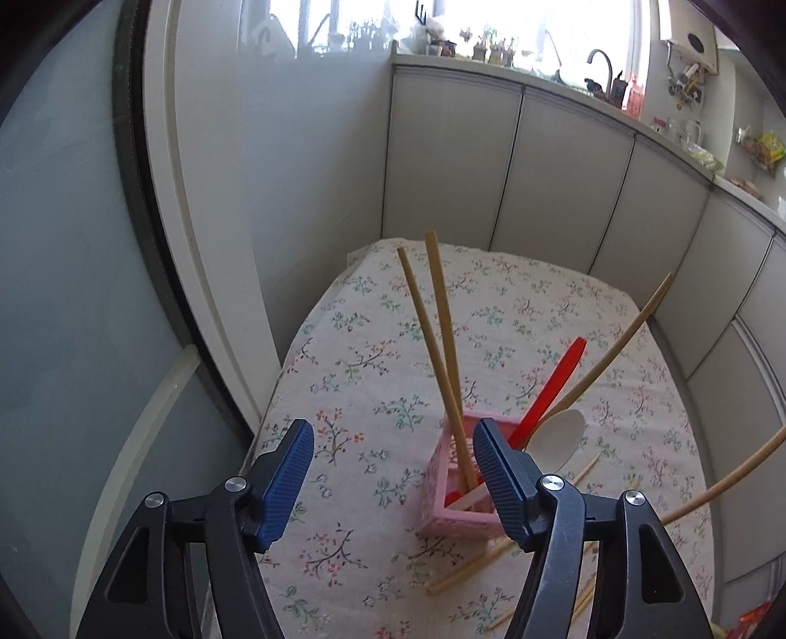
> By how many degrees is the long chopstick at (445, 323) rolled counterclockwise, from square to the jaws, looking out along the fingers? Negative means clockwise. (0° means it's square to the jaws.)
12
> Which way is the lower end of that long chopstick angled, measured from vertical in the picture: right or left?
Right.
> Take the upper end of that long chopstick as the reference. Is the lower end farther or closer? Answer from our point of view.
Farther.
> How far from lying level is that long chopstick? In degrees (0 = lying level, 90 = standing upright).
52 degrees.
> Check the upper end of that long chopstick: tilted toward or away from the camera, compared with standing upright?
Away from the camera.
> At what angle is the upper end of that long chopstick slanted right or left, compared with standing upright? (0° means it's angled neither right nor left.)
Left by 28 degrees.
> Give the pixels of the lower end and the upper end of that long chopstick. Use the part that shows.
(459, 416) and (428, 230)
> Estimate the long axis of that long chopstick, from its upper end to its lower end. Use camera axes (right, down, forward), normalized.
x=0.19, y=0.97, z=0.13
